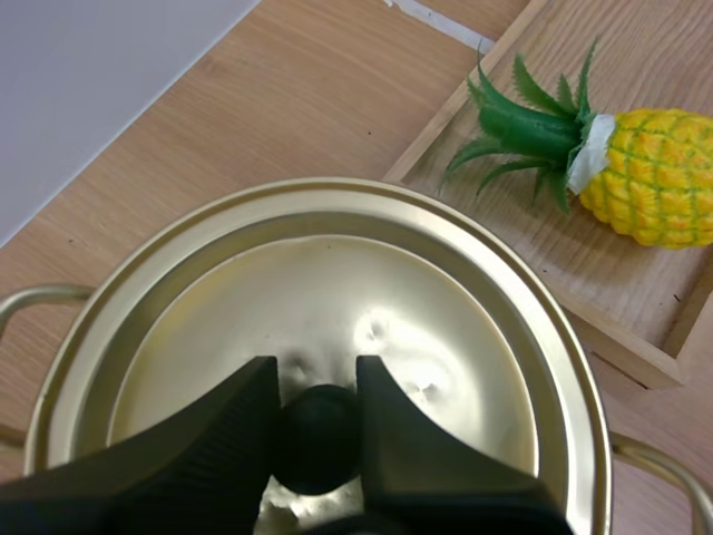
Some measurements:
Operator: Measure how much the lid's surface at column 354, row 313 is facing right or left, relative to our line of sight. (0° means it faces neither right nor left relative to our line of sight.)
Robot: 2° left.
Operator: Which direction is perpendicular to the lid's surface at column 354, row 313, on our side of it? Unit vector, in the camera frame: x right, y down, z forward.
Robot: [-0.03, -0.20, -0.98]
